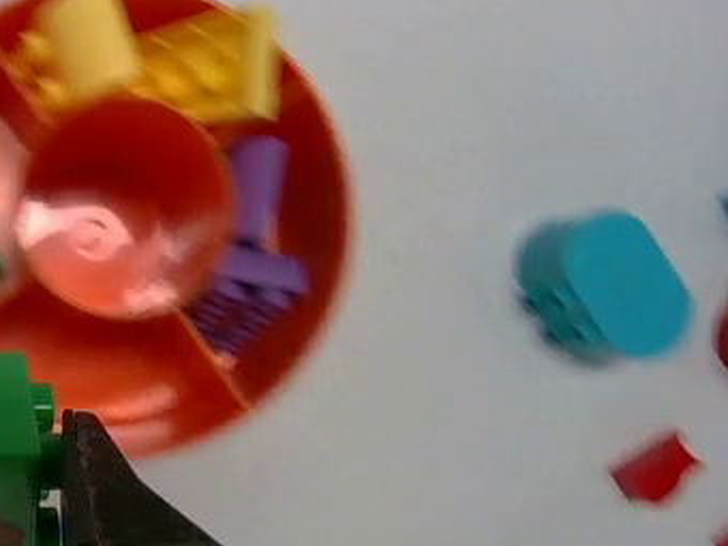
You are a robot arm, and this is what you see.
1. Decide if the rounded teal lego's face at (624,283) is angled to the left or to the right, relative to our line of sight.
To the right.
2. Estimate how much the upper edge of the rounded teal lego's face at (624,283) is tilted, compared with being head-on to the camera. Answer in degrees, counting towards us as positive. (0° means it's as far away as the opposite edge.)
-3
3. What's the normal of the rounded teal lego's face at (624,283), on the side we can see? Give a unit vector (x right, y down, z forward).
x=0.39, y=-0.05, z=-0.92
